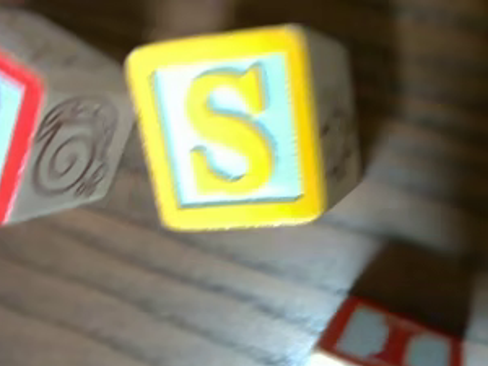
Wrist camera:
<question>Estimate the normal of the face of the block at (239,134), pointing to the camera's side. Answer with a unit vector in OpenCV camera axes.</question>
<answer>(-0.39, 0.16, -0.91)</answer>
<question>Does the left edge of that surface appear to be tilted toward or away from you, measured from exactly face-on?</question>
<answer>away from me</answer>
